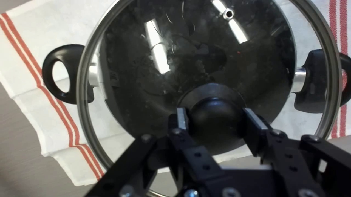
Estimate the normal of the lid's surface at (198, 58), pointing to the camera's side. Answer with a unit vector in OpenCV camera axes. x=-0.02, y=0.28, z=-0.96
